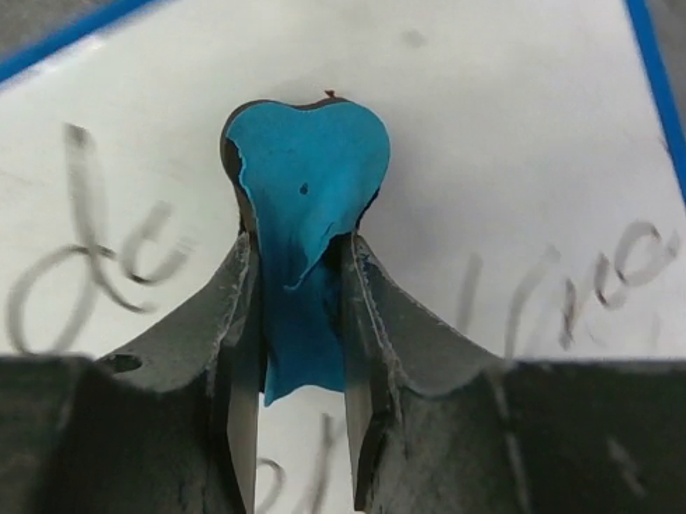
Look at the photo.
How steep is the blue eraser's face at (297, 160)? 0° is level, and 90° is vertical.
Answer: 27 degrees.
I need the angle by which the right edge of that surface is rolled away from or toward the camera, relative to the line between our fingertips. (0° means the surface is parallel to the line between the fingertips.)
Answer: 8 degrees away.
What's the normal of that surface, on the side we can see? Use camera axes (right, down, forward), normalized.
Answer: x=0.18, y=0.10, z=-0.98
